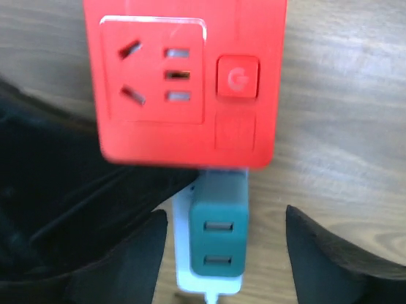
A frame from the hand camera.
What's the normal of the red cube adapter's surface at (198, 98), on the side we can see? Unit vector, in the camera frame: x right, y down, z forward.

x=-0.14, y=0.25, z=-0.96

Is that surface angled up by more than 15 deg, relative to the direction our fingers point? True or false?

true

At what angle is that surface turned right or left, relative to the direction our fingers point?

left by 2 deg

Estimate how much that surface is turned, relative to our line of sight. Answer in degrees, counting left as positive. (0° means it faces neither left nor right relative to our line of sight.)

9

